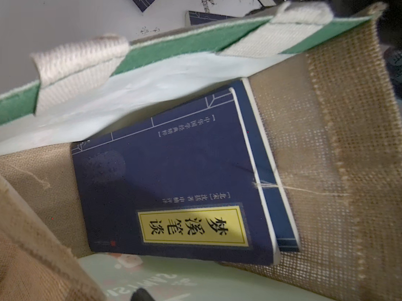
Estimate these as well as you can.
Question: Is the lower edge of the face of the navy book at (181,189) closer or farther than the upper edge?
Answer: farther

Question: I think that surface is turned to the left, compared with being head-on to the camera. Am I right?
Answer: yep

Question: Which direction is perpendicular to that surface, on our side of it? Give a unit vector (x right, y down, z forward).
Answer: [-0.30, 0.07, -0.95]

